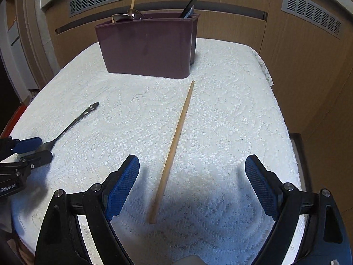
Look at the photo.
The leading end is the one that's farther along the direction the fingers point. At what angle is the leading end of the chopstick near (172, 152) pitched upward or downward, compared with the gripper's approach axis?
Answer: up by 31°
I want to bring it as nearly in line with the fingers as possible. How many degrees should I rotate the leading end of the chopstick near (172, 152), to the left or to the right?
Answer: turn it left by 12°
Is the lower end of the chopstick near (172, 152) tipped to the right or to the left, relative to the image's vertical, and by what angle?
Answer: left by 16°
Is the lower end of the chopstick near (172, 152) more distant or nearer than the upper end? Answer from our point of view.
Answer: nearer
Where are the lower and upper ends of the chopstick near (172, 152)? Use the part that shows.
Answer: (152, 224) and (194, 80)
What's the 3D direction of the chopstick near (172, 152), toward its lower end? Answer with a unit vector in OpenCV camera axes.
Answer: [-0.24, 0.78, -0.57]
